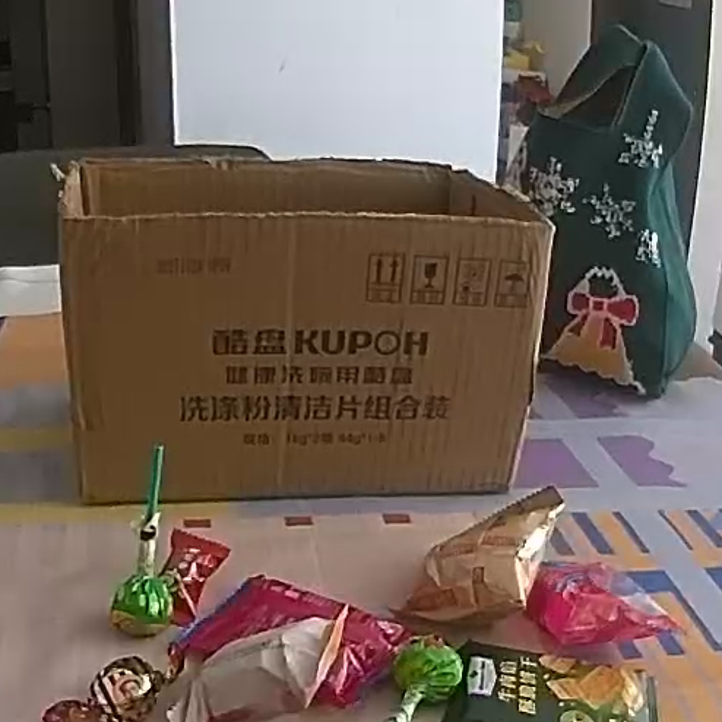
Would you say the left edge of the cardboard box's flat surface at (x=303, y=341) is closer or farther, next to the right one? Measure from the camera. closer
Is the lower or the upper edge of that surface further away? lower
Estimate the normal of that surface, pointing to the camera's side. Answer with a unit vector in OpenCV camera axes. (0.21, 0.41, -0.89)
